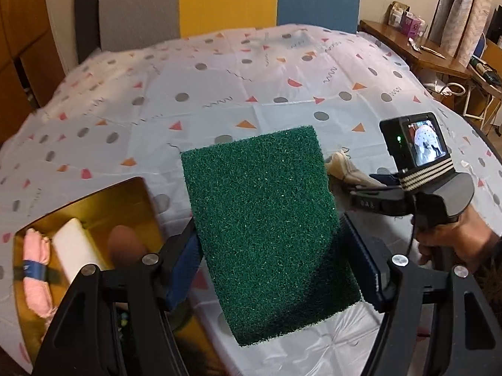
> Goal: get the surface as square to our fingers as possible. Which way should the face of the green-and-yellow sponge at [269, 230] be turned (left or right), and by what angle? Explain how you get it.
Normal (right, down, forward): [0.01, -0.14, -0.99]
Fingers: [0.08, -0.41, 0.91]
Result: Turn it 6° left.
